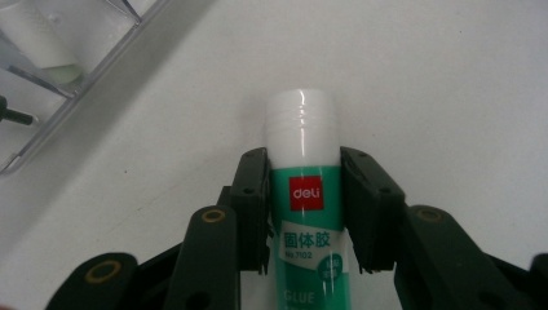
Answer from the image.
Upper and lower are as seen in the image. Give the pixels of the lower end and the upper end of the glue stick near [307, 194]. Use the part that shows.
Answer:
[315, 309] and [299, 90]
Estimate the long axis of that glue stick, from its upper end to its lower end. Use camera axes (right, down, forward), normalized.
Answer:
[0.06, 0.99, -0.13]
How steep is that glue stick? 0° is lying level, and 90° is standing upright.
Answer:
0°
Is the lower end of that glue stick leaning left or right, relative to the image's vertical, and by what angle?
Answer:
4° right
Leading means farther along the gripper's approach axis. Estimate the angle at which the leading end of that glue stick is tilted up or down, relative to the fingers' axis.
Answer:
65° up
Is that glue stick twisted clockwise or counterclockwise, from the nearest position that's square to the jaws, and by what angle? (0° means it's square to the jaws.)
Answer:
4° counterclockwise
